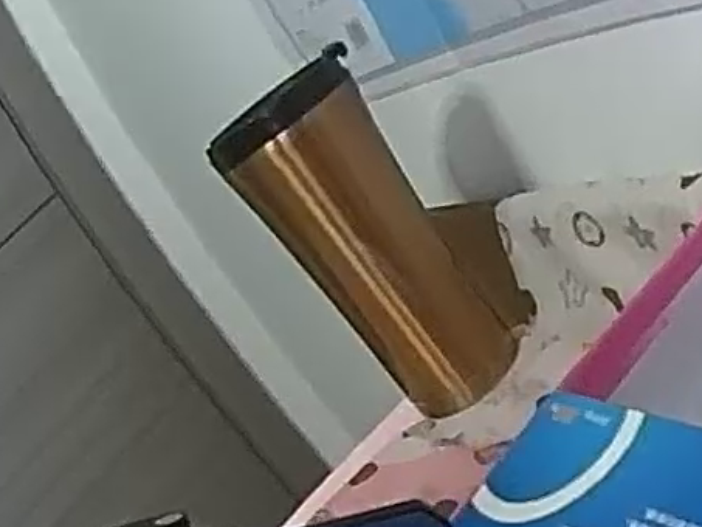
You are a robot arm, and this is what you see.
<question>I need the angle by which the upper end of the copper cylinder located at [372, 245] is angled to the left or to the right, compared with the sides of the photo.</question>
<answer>36° left.</answer>
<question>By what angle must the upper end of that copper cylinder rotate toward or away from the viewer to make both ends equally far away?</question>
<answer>Turn it 16° away from the viewer.</answer>
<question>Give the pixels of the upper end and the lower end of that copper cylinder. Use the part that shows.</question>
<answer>[267, 93] and [483, 395]</answer>
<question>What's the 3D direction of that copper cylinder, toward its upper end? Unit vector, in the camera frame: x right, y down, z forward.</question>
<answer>(-0.59, -0.76, -0.27)</answer>
